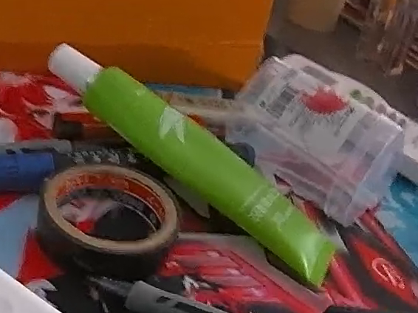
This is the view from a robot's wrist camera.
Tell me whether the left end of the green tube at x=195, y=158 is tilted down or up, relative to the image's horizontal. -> Up.
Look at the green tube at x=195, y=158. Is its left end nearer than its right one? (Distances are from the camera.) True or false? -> False.
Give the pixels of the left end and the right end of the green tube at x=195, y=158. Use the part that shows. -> x=51, y=54 and x=332, y=270
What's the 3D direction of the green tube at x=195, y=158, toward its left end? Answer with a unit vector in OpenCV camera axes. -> x=-0.79, y=-0.59, z=0.13
